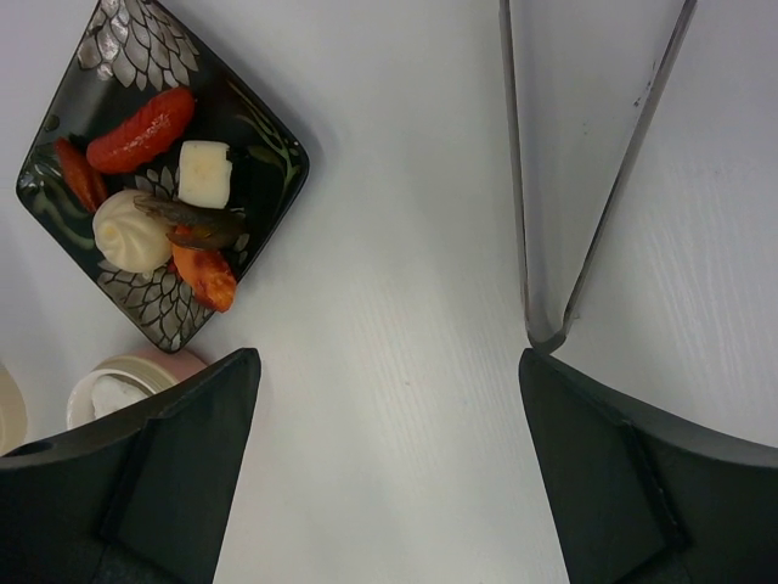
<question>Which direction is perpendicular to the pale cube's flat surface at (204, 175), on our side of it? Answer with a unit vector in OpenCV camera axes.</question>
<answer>[-0.31, 0.17, -0.94]</answer>
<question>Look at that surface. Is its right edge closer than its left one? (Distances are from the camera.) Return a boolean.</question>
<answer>true</answer>
